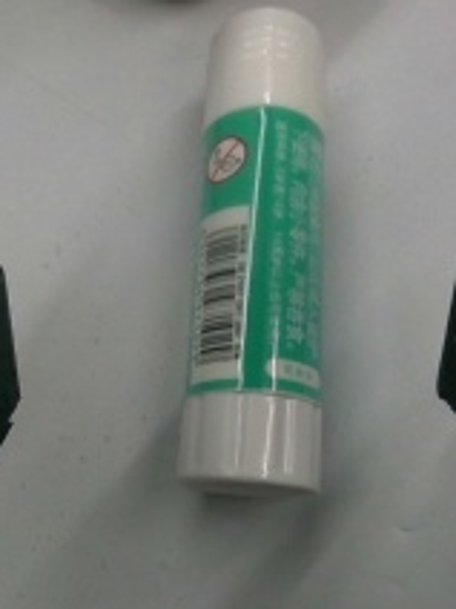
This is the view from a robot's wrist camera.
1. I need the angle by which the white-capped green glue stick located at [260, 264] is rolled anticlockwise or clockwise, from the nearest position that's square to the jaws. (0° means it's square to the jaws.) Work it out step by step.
Ends: upper [276, 10]; lower [246, 494]
Axis, lower to upper (right, down, forward): x=0.07, y=-0.92, z=0.38
Fingers: x=-0.04, y=-0.24, z=0.97
Result: clockwise by 6 degrees
